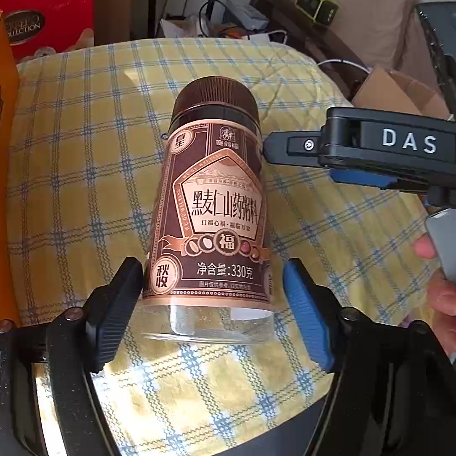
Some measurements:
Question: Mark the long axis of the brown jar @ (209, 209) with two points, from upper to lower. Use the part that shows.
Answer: (216, 76) and (203, 343)

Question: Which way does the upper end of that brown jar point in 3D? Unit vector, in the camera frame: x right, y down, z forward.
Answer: [0.02, -0.92, 0.39]

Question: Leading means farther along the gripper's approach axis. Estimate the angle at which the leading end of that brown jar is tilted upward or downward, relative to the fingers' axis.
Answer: upward by 45°

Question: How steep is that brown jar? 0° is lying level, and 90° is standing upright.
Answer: 2°

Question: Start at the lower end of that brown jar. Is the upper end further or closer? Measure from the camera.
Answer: further

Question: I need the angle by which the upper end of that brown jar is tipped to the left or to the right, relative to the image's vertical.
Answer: to the right by 3°

